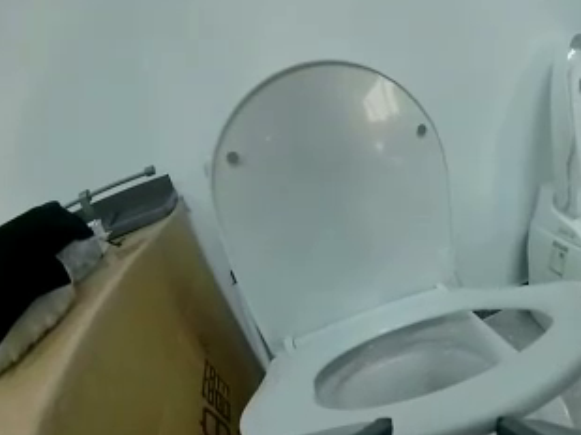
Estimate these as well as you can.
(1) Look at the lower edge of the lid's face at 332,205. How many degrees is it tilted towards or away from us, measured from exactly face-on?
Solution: Away from us by 7 deg
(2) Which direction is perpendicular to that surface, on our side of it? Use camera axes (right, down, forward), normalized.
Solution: (0.06, 0.15, -0.99)
